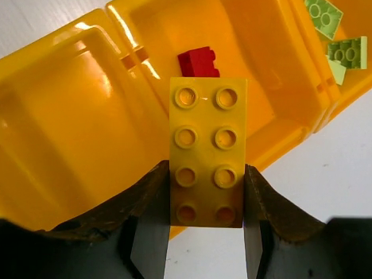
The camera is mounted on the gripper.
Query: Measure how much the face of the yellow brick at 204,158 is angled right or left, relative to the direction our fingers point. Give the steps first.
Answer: Normal (right, down, forward): x=-0.10, y=0.11, z=-0.99
Fingers: x=0.08, y=-0.78, z=0.62
Result: 1 deg right
